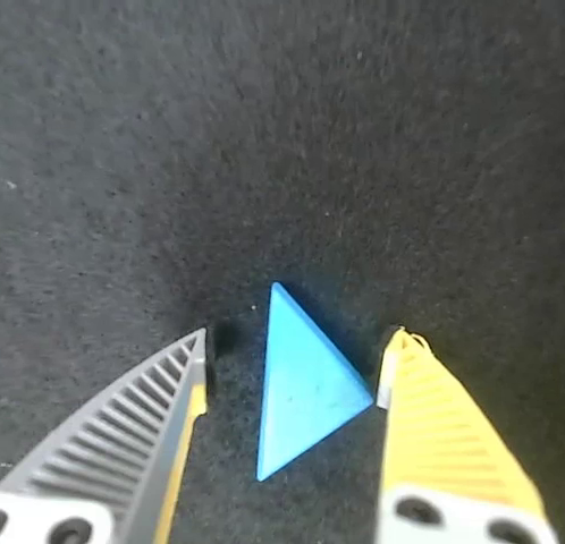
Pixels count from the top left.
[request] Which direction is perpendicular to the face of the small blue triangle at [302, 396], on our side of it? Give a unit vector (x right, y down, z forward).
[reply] (-0.01, 0.32, -0.95)
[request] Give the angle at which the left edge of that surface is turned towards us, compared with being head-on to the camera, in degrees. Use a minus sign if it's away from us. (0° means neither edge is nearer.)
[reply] 1
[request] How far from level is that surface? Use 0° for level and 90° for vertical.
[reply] 1°
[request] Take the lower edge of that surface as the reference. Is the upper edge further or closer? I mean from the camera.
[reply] Closer
